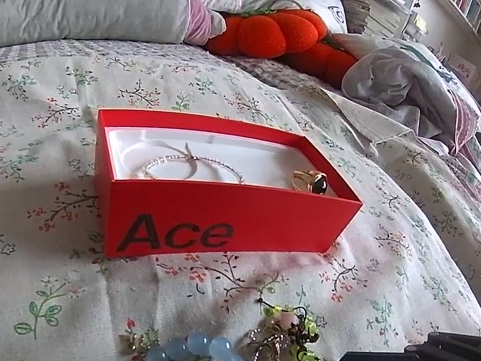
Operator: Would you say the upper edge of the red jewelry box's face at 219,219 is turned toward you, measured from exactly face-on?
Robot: Yes
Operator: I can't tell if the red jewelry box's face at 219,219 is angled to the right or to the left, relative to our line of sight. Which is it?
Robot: To the right
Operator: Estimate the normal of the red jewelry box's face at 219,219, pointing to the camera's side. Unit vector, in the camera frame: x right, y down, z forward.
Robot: [0.36, 0.60, -0.71]
